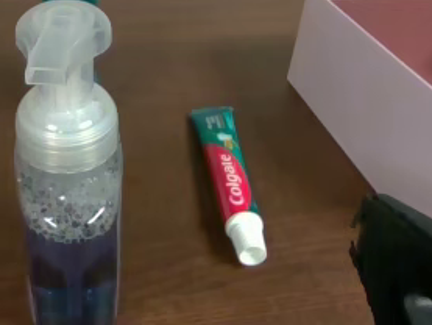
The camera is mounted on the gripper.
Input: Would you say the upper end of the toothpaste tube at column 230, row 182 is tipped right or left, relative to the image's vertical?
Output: Left.
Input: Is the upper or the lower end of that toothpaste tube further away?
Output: Upper.
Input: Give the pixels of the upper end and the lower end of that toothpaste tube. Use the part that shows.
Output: column 208, row 106 and column 254, row 264
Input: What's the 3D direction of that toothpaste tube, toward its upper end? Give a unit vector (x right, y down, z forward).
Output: x=-0.17, y=-0.67, z=0.72
